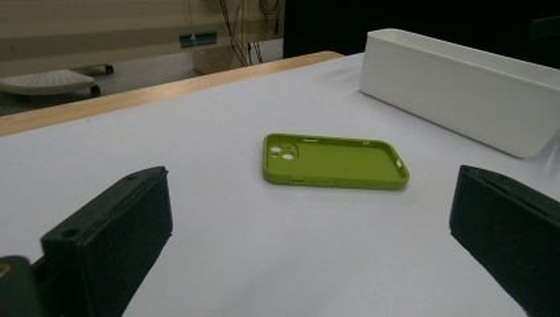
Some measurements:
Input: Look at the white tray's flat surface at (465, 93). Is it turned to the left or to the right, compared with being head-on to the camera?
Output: Left.
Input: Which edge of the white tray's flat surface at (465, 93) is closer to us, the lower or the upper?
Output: Upper.
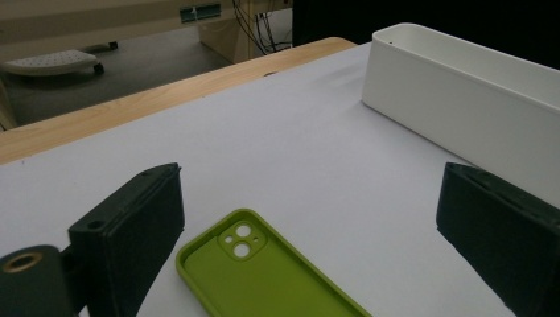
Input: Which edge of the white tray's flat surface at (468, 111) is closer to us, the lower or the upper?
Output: Upper.
